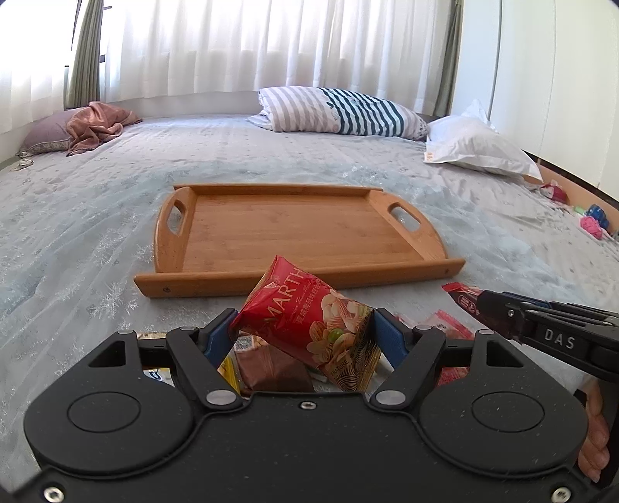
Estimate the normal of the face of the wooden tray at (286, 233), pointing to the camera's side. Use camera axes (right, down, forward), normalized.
x=0.12, y=-0.83, z=-0.54

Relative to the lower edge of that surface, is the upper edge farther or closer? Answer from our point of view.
farther

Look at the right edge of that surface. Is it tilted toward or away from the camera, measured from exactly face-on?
away

